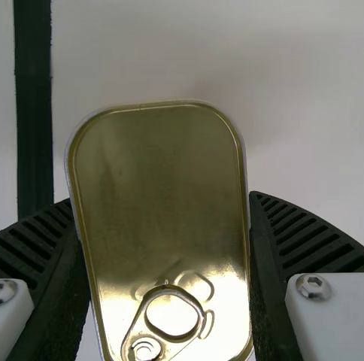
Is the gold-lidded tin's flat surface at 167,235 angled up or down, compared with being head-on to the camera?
down

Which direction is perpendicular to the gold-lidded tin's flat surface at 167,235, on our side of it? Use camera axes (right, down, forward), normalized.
x=0.06, y=0.08, z=-1.00

